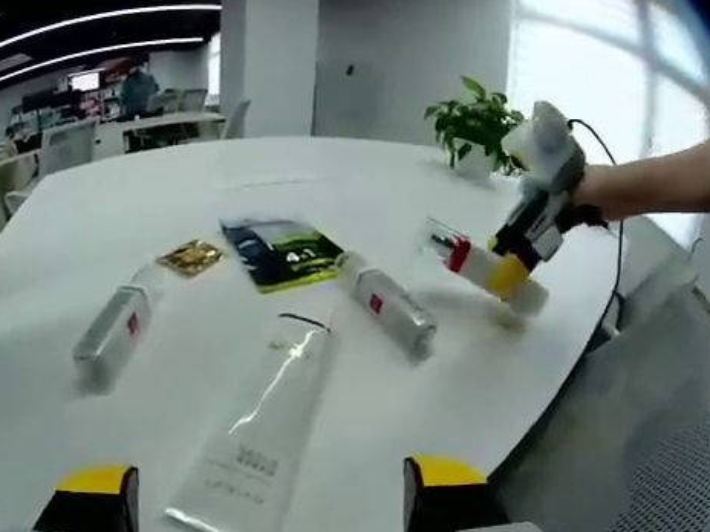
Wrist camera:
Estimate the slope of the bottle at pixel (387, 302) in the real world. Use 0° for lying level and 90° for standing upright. 3 deg
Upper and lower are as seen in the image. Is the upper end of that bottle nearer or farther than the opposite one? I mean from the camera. farther
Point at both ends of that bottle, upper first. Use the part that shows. (339, 256) and (432, 350)
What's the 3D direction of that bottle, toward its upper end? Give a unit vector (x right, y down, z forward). (-0.57, -0.53, 0.63)
